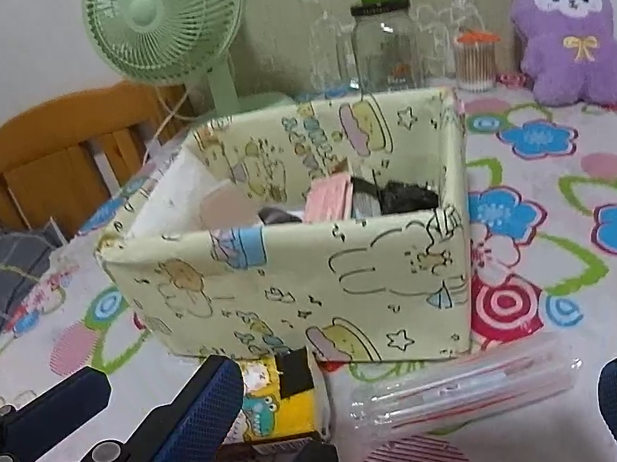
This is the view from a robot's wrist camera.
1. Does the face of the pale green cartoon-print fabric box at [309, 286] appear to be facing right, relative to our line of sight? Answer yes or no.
no
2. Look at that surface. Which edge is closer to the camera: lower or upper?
upper
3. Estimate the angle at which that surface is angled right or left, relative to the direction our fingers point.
left by 1 degree
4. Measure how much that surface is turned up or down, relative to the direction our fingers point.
down by 25 degrees
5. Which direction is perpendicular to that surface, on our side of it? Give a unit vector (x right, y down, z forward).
x=-0.21, y=0.63, z=-0.74
